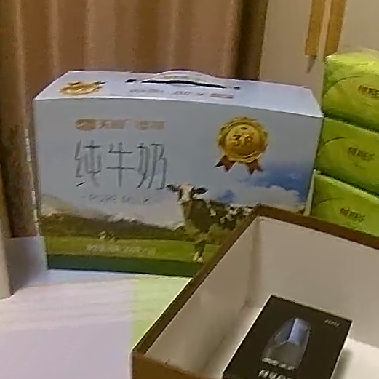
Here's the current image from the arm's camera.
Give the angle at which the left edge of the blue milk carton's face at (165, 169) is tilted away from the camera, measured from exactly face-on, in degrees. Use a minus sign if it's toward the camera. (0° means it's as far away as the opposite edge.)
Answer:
7
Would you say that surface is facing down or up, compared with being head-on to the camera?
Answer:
down
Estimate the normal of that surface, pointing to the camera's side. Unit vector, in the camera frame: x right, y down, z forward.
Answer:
[-0.08, 0.38, -0.92]
